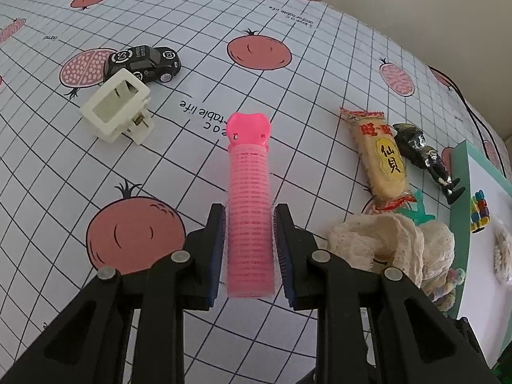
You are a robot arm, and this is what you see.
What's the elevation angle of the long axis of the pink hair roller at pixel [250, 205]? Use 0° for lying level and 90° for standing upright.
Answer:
2 degrees.
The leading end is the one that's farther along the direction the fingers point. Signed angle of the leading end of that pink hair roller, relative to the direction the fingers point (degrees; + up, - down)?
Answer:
44
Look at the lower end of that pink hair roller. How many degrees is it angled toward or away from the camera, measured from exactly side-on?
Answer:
Toward by 20 degrees.
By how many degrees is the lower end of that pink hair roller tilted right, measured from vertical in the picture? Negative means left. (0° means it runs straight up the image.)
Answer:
2
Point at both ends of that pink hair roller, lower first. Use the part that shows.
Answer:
[253, 297] and [246, 112]
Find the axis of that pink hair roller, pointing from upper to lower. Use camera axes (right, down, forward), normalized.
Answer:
x=0.05, y=0.94, z=-0.34
